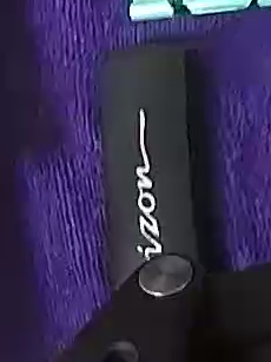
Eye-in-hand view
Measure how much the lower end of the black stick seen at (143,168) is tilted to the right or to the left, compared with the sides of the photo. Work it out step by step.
Ends: lower (157,294); upper (140,41)
Result: Right by 4°
